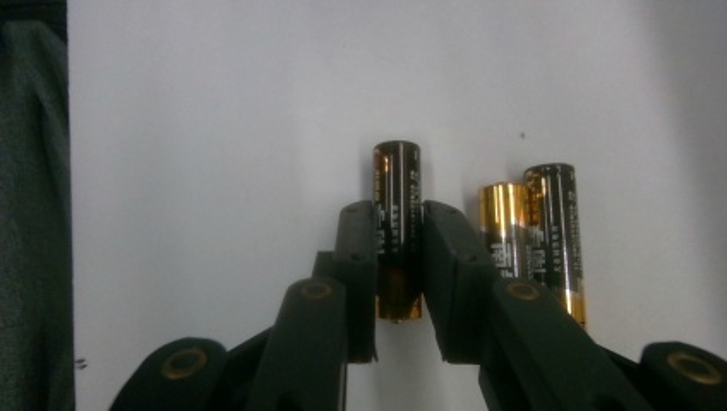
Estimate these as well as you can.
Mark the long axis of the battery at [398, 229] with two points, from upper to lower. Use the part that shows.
[395, 141] and [401, 321]
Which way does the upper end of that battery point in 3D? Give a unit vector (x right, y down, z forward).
(-0.01, -0.98, 0.19)
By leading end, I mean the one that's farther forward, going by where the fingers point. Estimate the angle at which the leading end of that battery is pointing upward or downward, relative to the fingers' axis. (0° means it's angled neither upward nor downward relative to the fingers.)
up by 61°
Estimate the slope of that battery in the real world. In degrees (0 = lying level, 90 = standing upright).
3°
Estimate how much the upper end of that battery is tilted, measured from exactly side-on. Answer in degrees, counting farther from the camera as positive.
8
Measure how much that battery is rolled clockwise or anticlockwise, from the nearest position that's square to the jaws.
anticlockwise by 1°
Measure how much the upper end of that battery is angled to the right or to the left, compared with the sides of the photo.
left by 2°
